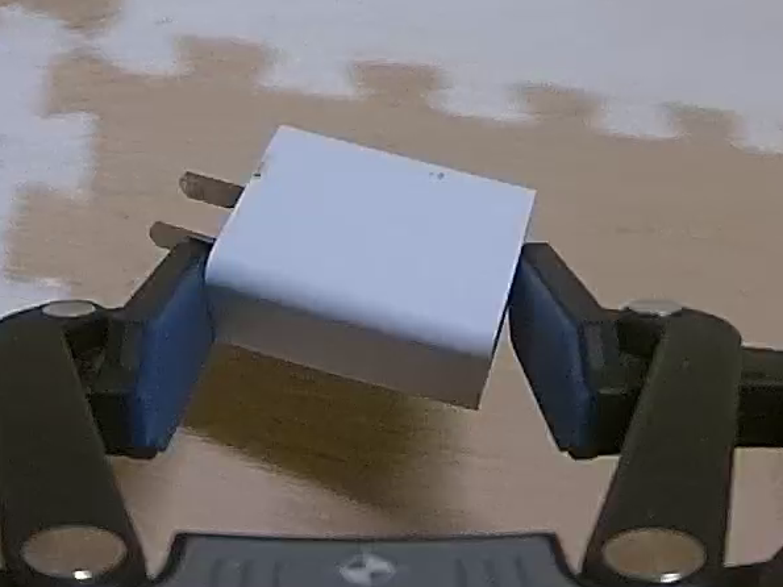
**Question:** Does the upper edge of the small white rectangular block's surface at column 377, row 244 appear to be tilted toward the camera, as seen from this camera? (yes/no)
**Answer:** No

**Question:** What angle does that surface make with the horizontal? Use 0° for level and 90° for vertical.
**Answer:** 8 deg

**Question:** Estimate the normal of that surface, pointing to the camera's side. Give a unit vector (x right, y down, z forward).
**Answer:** [0.12, -0.53, -0.84]

